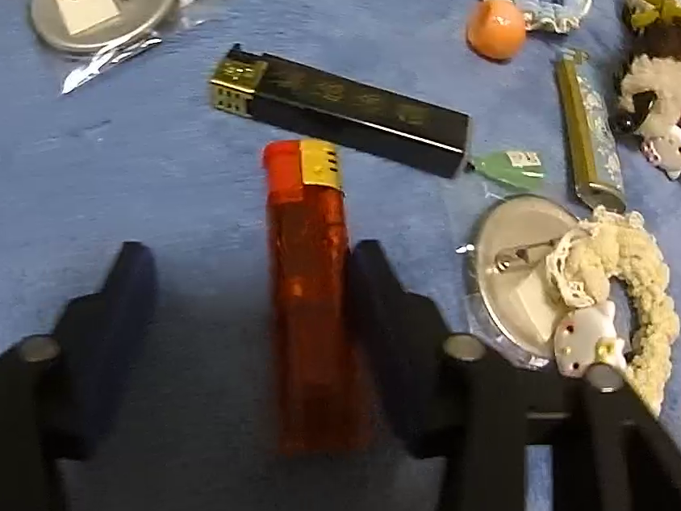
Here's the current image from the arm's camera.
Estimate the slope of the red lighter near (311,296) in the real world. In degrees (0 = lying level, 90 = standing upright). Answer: 4 degrees
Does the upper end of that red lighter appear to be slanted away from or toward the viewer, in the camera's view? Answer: away
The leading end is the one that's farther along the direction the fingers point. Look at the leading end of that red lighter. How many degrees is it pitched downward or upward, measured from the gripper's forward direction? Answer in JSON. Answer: {"direction": "up", "degrees": 42}
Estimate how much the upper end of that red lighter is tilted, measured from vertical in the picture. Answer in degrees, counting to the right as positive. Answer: -5
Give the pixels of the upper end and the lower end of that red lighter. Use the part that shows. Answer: (295,139) and (324,452)
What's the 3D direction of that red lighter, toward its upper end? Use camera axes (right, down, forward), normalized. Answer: (-0.12, -0.95, 0.28)
